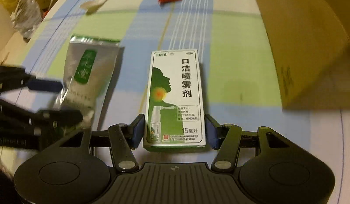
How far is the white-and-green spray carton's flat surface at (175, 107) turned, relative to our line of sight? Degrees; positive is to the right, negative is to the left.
-5
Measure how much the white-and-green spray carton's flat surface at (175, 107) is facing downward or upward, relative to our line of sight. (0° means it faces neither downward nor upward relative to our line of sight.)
upward by 26 degrees
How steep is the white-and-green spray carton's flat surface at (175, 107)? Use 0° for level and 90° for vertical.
7 degrees
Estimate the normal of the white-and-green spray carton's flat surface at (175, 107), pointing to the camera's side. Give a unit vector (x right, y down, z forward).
[-0.08, -0.47, -0.88]
